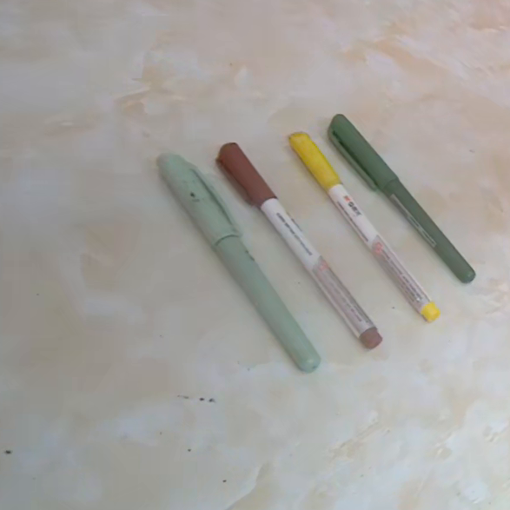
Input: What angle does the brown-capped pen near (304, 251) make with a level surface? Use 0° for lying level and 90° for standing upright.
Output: 1°
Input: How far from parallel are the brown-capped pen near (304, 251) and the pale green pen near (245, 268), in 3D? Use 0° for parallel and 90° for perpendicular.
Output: 3°
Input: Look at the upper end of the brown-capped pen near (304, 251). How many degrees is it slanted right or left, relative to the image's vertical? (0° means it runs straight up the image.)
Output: left by 38°
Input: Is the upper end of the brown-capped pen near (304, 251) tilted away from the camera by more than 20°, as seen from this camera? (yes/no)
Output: yes
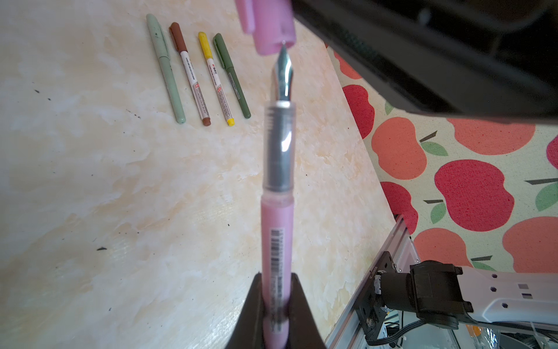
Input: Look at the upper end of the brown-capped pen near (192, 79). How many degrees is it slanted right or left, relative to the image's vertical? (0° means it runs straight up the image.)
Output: left by 19°
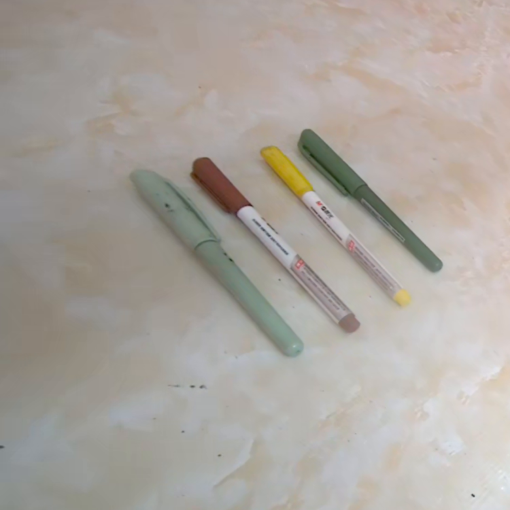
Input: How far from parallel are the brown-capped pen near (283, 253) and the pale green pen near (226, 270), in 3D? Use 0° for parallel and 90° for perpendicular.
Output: 3°
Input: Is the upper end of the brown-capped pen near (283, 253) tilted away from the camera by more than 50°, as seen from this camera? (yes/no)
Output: no
